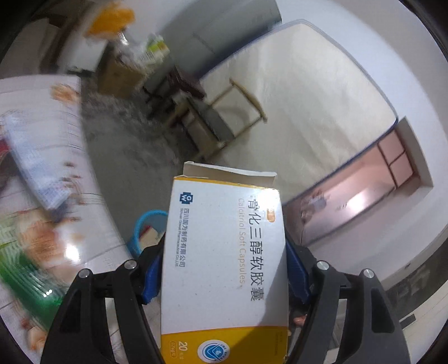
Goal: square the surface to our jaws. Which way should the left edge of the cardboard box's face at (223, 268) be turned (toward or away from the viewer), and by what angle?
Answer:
turn it away from the viewer by 8 degrees
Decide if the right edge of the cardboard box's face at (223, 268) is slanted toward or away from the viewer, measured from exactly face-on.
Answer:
away from the viewer
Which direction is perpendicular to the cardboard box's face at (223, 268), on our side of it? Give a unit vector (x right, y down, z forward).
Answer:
x=0.15, y=-0.57, z=-0.81
